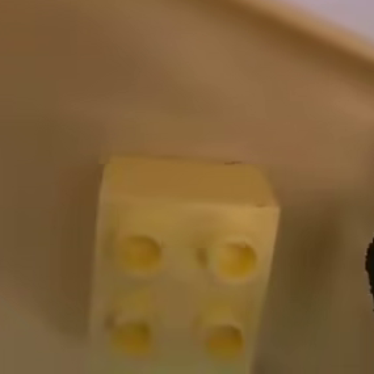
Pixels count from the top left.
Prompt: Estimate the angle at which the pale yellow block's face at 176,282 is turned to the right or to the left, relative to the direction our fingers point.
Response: 0°

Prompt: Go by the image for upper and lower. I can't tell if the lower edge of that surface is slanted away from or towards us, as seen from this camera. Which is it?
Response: away

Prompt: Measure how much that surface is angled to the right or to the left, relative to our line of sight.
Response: 1° right

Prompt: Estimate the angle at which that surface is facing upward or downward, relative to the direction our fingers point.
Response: 16° up

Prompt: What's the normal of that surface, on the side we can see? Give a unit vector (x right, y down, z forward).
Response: [0.03, 0.39, -0.92]

